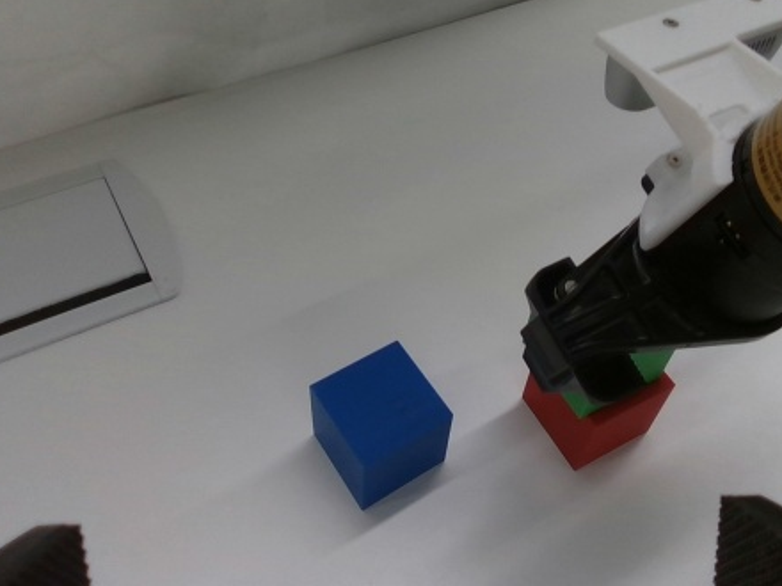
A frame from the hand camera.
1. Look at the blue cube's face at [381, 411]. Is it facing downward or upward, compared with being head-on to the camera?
up
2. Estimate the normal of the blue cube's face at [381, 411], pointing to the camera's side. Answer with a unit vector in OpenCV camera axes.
[0.04, -0.49, -0.87]
